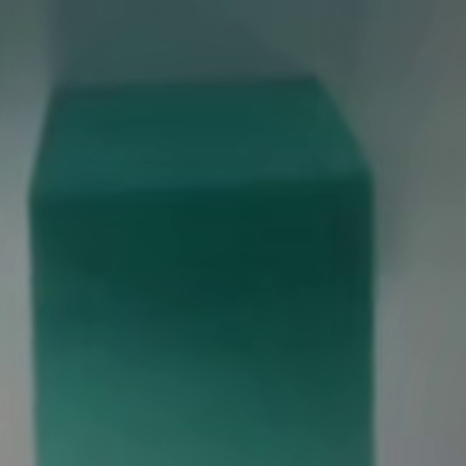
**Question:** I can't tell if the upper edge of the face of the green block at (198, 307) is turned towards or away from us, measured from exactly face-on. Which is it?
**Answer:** towards

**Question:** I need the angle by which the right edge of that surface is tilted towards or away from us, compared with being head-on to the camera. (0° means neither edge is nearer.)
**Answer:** away by 5°

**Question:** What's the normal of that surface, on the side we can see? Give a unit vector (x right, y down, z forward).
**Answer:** x=0.11, y=0.20, z=-0.97

